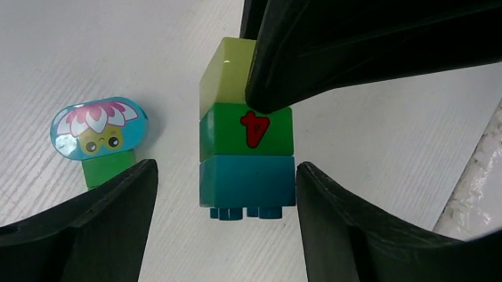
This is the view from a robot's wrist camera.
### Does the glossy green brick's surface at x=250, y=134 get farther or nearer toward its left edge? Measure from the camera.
nearer

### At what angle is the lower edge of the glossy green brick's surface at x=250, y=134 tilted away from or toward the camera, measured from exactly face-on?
toward the camera by 4 deg

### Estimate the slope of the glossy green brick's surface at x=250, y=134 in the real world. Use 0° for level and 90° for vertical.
4 deg

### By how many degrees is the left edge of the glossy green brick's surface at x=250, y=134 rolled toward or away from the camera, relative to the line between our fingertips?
toward the camera by 12 deg

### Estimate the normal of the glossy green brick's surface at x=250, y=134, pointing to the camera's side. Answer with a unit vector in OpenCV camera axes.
[0.25, -0.06, -0.97]

